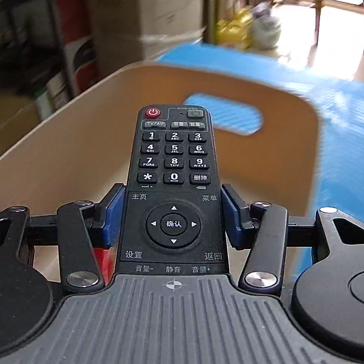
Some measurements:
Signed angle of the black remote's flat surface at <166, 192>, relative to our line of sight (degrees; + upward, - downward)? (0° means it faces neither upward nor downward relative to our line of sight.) 36
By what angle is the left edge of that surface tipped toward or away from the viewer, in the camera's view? away by 2°
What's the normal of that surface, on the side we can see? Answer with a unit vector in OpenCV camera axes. [0.00, -0.61, -0.79]
